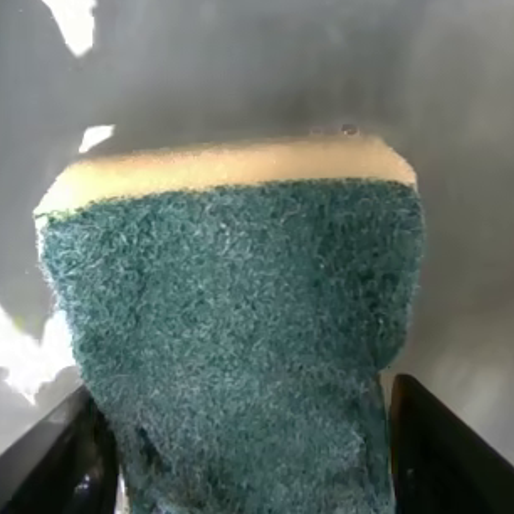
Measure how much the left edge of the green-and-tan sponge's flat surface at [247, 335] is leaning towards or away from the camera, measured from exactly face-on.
Away from the camera by 1°.

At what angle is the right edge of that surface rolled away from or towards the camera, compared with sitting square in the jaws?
0°.

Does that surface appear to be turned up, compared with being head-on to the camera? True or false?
False.

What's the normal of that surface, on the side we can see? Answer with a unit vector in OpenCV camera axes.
[0.00, 0.36, -0.93]

